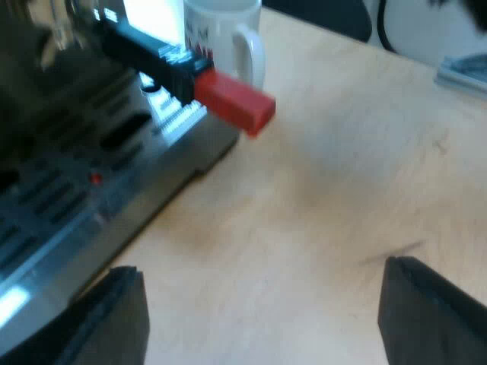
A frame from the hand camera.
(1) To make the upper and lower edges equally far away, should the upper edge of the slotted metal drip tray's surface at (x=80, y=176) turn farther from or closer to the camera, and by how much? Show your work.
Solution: Normal (right, down, forward): (0.08, -0.68, -0.73)
Result: Turn it 44° closer to the camera.
